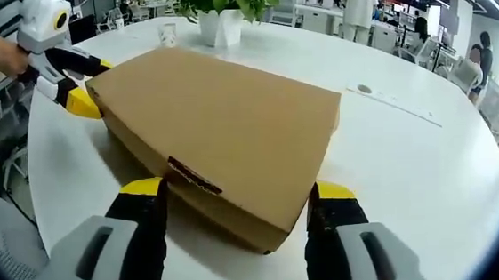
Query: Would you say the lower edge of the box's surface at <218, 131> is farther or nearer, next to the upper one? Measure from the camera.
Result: nearer
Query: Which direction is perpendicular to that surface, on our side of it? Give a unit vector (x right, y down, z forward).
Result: [0.04, -0.69, -0.72]
